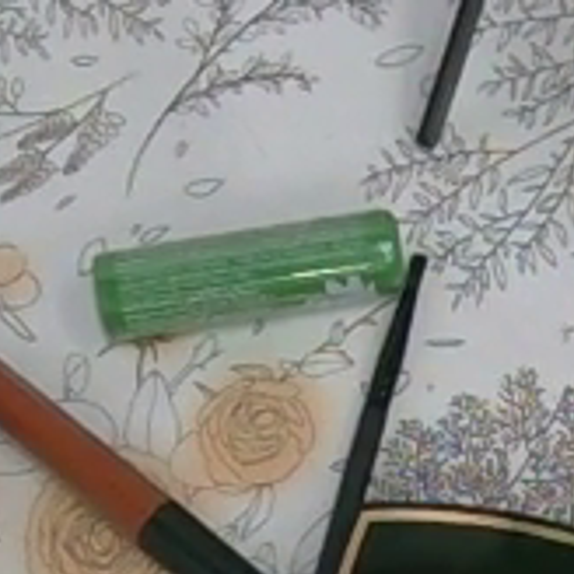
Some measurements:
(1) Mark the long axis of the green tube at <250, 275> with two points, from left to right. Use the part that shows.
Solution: <96, 301> and <404, 249>
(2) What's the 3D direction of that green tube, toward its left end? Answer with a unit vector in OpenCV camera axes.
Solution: x=-0.98, y=0.17, z=0.04
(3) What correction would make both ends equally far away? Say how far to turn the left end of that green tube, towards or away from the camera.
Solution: turn it 4 degrees towards the camera
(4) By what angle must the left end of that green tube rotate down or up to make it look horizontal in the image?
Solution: turn it 10 degrees up
